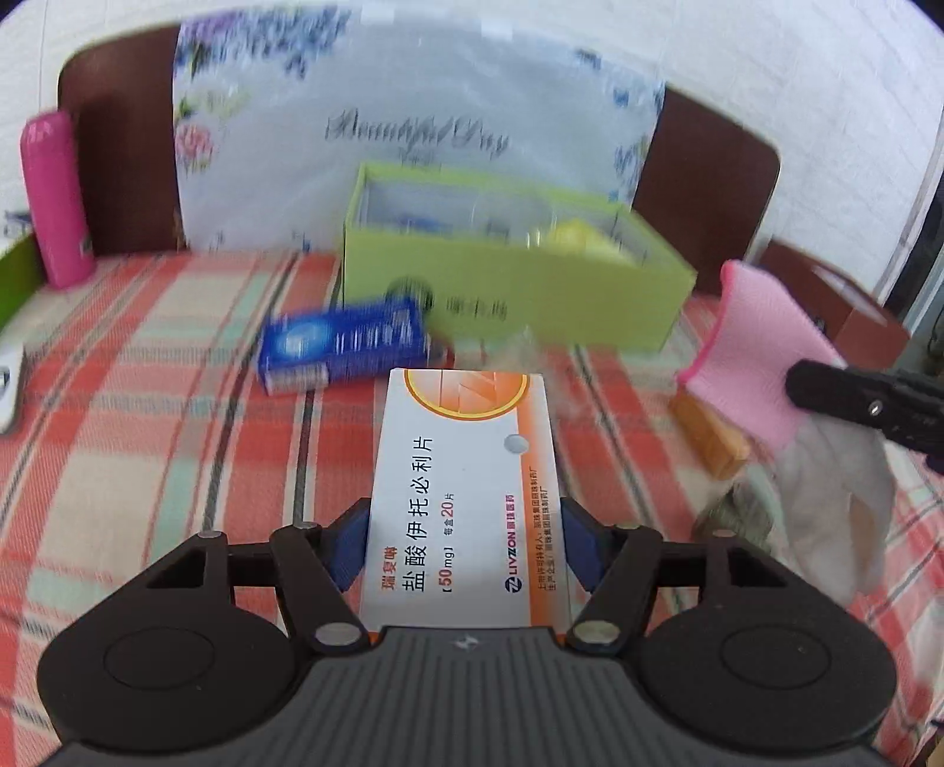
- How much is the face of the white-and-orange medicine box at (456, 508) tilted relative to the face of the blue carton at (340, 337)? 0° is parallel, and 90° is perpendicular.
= 4°.
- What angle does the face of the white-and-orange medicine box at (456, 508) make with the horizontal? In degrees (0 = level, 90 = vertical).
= 8°.
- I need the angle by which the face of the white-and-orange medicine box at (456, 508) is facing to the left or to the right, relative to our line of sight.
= To the right by 3°.
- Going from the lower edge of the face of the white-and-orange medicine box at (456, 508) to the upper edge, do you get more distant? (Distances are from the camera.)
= Yes.
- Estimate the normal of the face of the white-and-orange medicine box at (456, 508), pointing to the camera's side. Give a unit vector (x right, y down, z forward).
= (0.08, -0.67, -0.74)
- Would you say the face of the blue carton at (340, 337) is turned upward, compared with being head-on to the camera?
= Yes.
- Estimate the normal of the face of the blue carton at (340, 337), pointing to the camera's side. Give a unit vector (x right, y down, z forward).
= (0.01, -0.67, -0.74)
